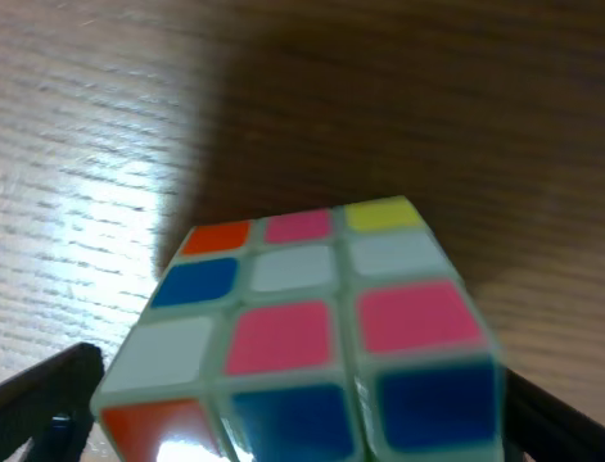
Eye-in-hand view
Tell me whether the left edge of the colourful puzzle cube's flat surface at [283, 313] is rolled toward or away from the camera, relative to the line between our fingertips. Away.
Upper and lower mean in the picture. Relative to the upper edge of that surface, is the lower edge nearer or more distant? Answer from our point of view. Nearer.
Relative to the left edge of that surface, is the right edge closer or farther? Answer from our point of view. Closer.
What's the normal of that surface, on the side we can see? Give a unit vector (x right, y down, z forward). x=-0.17, y=-0.86, z=-0.48
